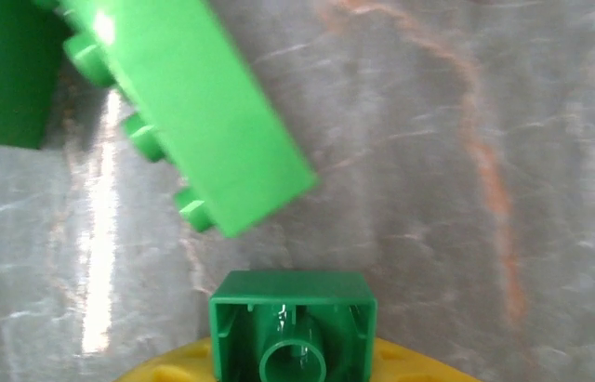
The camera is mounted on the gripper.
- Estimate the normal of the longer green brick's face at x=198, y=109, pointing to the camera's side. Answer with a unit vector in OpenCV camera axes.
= [0.15, 0.03, -0.99]
